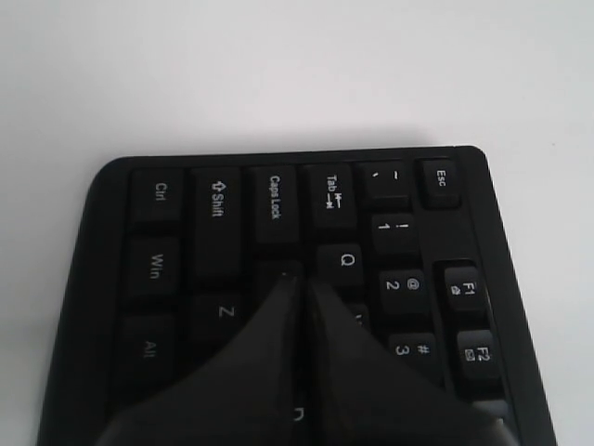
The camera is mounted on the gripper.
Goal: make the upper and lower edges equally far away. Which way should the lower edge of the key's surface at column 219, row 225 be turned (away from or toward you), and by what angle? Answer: turn it away from me by 21°
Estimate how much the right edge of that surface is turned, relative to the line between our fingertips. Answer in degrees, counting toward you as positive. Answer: -2
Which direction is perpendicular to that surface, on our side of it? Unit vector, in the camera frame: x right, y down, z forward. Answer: [0.06, -0.37, -0.93]
